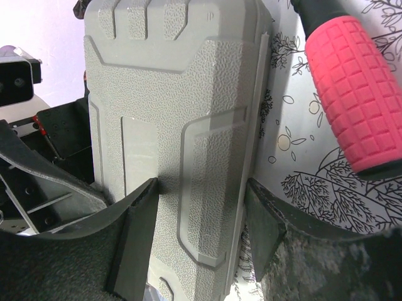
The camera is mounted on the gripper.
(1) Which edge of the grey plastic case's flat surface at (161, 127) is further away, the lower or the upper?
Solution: lower
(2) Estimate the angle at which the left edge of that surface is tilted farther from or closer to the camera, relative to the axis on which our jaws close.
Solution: farther by 36 degrees
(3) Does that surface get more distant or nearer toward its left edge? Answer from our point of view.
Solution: more distant
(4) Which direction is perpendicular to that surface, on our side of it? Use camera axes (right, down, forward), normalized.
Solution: x=-0.61, y=0.20, z=-0.77
